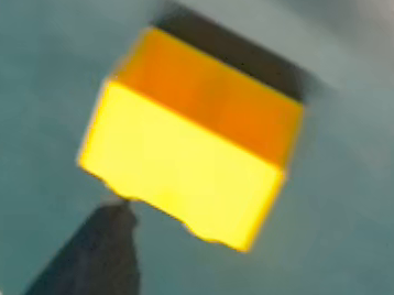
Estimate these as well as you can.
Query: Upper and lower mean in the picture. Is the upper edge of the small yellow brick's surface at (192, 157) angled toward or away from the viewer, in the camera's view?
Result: toward
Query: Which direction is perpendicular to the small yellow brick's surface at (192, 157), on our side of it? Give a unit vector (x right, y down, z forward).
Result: (-0.32, 0.59, -0.74)
